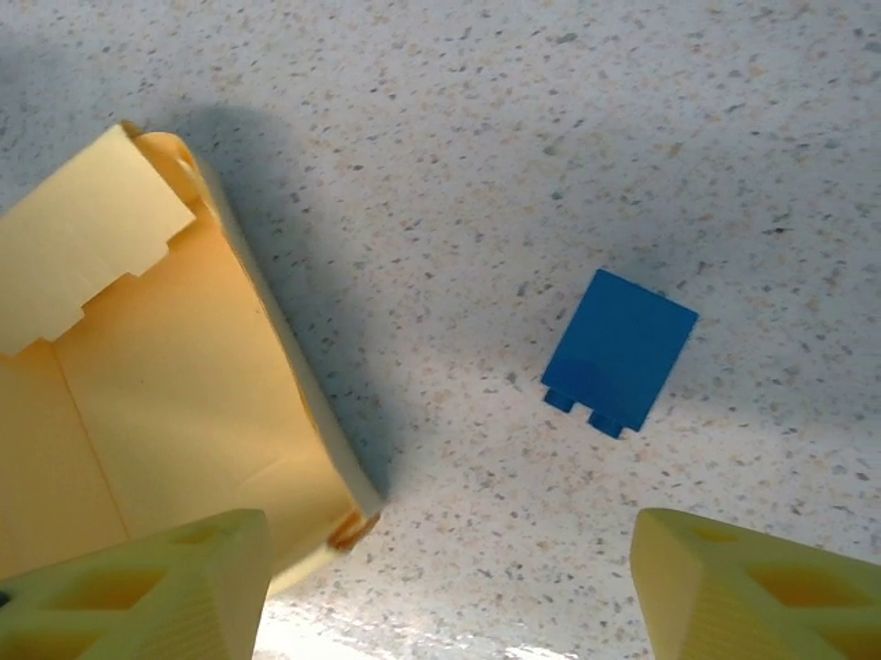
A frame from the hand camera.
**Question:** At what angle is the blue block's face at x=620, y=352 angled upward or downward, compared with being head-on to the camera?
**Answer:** 4 degrees up

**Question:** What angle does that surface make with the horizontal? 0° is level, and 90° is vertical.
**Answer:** 1 degree

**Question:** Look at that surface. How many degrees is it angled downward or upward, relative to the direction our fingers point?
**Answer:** 33 degrees up

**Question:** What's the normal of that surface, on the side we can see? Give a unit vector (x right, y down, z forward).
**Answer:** x=-0.21, y=-0.12, z=-0.97

